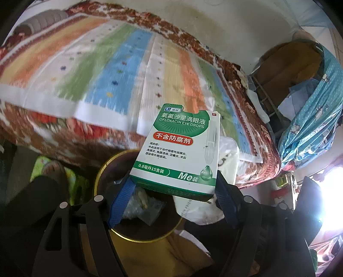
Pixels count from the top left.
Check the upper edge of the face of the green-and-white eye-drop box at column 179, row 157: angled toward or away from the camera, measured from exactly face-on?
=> Away
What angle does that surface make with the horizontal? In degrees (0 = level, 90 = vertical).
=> 31°
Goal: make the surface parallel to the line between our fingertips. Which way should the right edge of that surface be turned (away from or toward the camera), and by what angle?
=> 0°
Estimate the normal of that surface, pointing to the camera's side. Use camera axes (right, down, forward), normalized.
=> x=0.01, y=-0.61, z=-0.79
